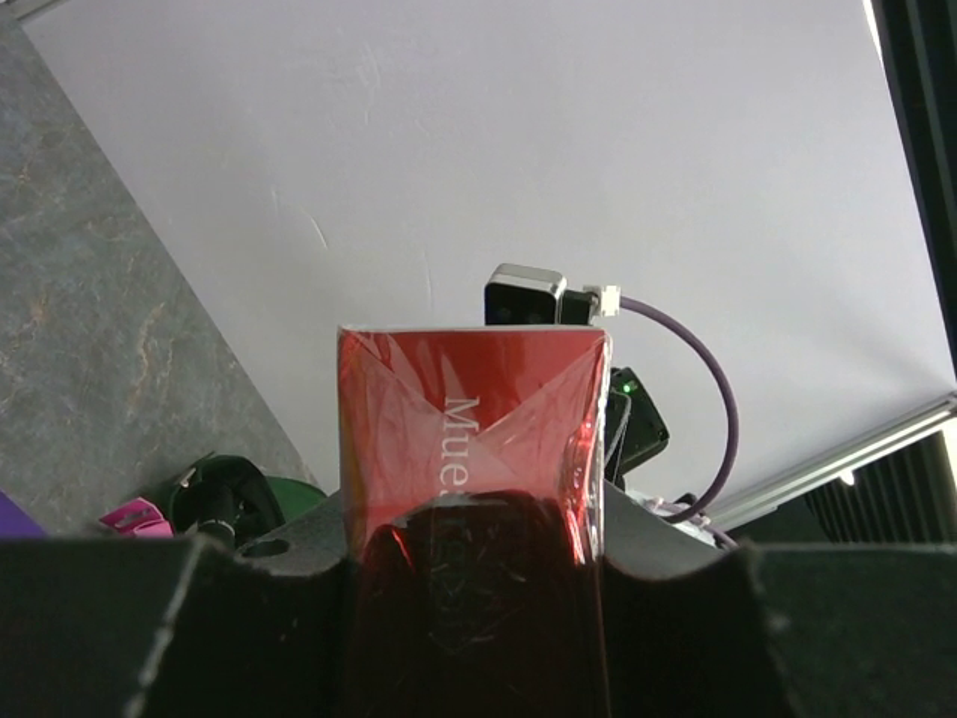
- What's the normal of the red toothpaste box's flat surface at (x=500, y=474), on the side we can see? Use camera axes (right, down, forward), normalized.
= (0.04, -0.24, -0.97)
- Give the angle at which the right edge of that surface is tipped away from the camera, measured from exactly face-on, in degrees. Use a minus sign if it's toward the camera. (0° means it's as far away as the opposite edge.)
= 4
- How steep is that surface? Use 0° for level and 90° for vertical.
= 79°
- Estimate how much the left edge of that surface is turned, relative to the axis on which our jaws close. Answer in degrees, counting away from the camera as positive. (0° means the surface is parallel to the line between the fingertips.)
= -3
